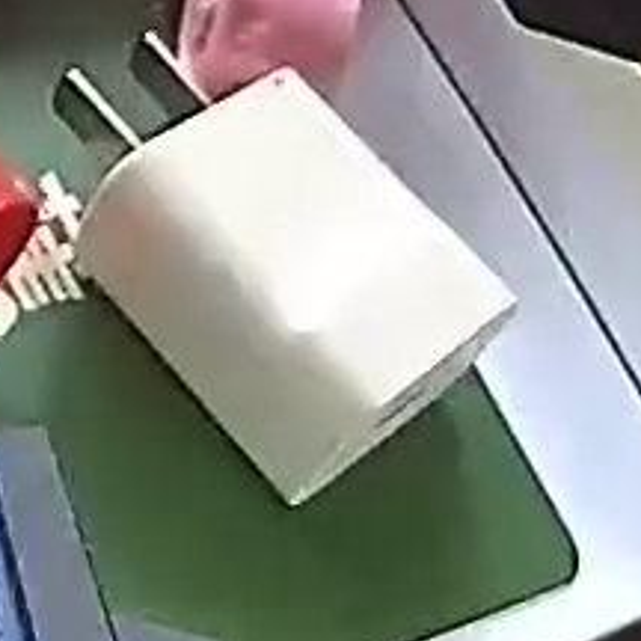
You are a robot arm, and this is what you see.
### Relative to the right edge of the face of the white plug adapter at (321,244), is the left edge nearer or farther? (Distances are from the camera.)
nearer

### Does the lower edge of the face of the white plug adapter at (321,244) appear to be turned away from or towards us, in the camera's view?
towards

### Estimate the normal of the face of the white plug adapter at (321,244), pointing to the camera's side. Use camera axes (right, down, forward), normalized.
(0.40, -0.54, -0.74)

